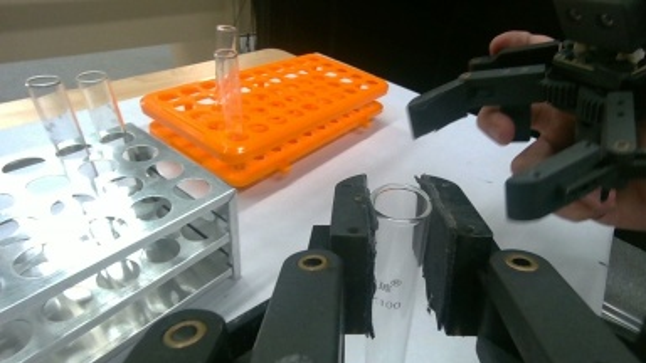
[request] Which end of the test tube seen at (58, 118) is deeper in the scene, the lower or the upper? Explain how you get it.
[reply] Ends: upper (39, 75); lower (74, 157)
Axis, lower to upper (right, down, forward): (0.10, -0.78, -0.62)
Result: Lower.
